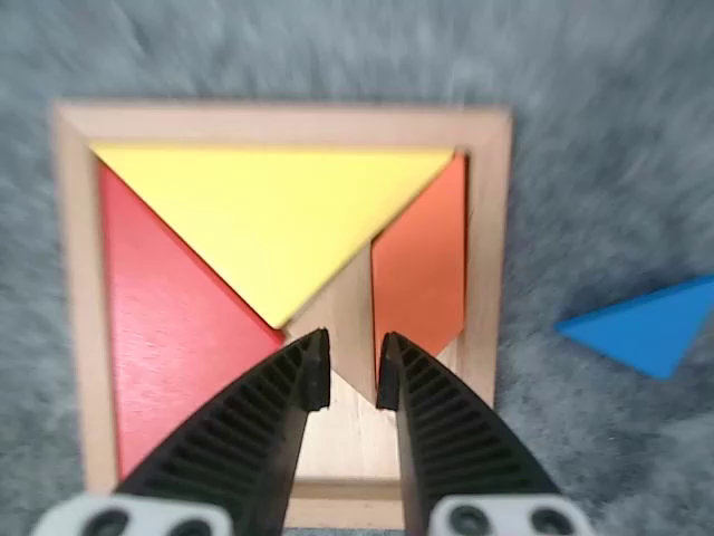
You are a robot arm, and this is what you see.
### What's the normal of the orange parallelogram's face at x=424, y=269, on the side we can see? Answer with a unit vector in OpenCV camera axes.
x=-0.02, y=0.18, z=-0.98

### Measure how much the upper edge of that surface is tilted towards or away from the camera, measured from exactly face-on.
towards the camera by 11 degrees

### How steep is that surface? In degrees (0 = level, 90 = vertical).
1 degree

